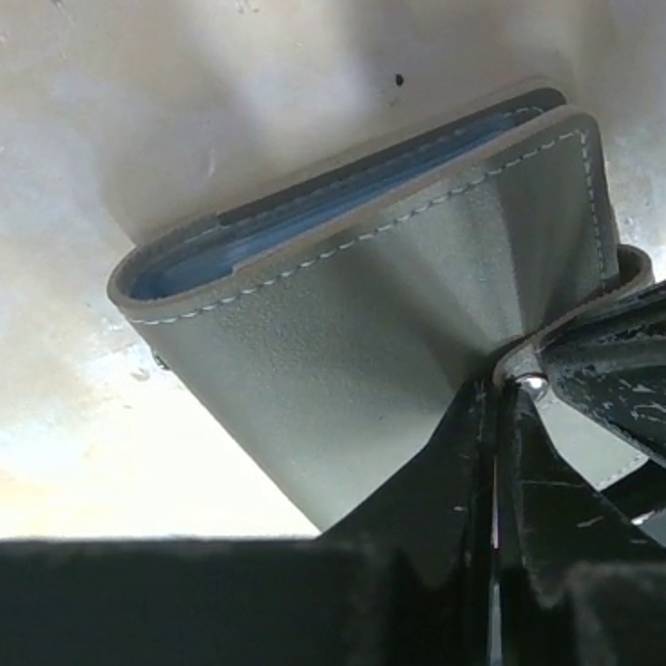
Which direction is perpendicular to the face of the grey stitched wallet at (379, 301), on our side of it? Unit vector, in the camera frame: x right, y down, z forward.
(0.23, 0.66, -0.72)

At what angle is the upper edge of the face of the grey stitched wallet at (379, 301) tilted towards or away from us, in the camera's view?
41° towards

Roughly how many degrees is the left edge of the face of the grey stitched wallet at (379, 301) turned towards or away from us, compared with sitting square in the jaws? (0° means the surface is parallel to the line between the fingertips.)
22° towards

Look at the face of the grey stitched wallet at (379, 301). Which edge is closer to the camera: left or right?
Left

